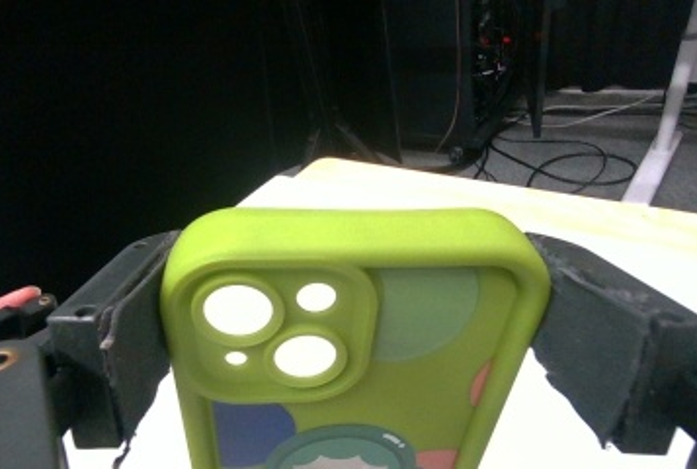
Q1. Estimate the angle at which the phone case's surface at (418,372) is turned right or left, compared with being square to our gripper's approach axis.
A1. right by 3 degrees

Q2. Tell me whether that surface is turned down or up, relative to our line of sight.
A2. down

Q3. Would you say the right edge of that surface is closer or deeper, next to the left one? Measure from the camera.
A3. deeper

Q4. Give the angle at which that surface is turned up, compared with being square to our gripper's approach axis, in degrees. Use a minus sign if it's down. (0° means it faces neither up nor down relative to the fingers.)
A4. -8

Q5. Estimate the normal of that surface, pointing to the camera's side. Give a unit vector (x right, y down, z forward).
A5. [0.15, 0.44, -0.89]

